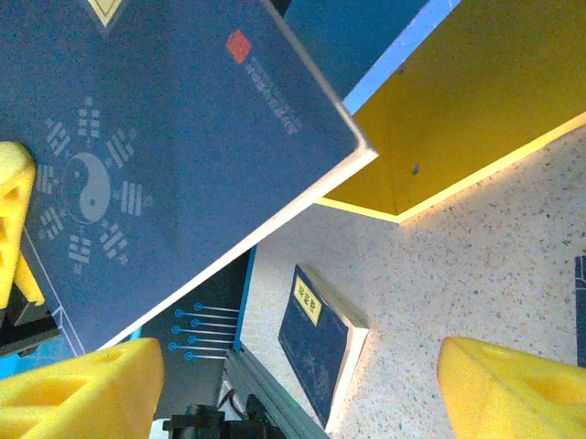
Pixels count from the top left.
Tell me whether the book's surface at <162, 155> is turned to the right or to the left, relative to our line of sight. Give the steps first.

Normal (right, down, forward): (-0.45, 0.09, -0.89)
Result: To the left

